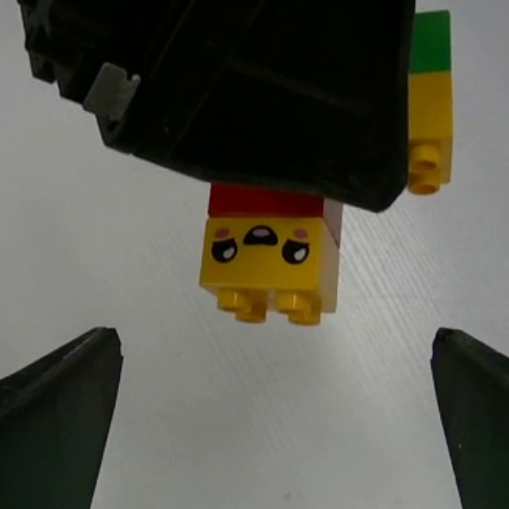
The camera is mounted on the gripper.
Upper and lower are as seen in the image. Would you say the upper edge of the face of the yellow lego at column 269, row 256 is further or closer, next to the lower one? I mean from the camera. Further.
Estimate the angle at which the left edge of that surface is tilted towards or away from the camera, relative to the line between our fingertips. Away by 10°.
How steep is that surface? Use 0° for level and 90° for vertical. 10°.
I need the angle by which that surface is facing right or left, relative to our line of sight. Left by 12°.
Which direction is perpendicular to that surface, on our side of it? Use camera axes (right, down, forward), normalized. [-0.22, -0.20, -0.95]
